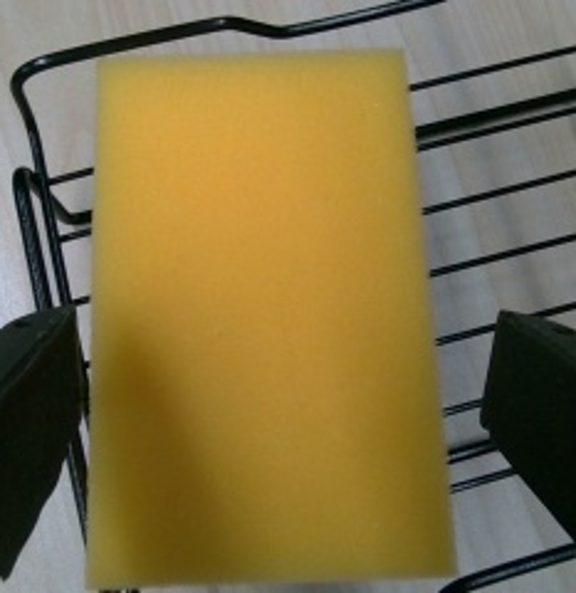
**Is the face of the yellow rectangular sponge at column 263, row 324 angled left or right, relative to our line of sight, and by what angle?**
right by 2 degrees

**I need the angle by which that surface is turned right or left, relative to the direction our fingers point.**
left by 2 degrees

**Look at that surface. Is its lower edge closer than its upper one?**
yes

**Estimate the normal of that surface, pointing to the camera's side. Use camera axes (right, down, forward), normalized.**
x=0.09, y=-0.20, z=-0.98

